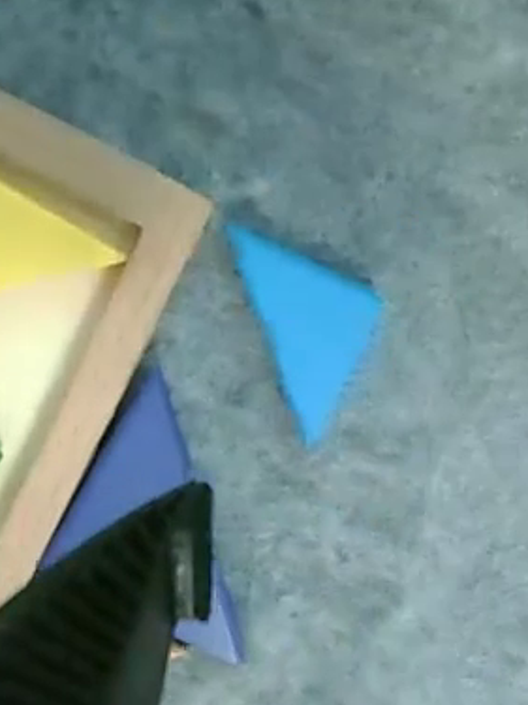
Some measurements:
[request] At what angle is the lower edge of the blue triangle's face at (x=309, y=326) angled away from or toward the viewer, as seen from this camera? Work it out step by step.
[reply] Normal (right, down, forward): [0.03, 0.22, -0.98]
Result: 11° away
